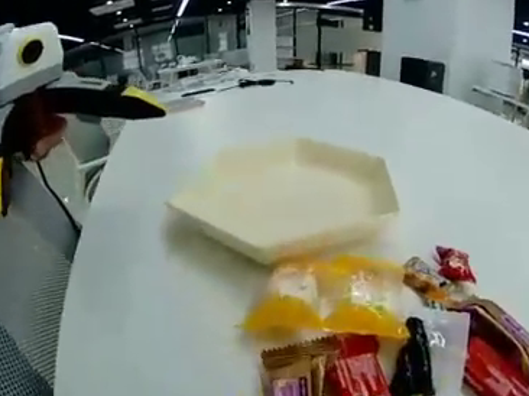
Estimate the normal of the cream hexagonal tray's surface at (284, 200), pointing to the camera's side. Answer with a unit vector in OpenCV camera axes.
x=-0.08, y=-0.86, z=-0.50

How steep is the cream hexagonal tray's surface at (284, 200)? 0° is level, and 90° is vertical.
1°

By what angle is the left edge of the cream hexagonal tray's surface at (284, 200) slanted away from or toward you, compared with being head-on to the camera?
4° away from me

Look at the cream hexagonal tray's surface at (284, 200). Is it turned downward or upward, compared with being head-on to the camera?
upward

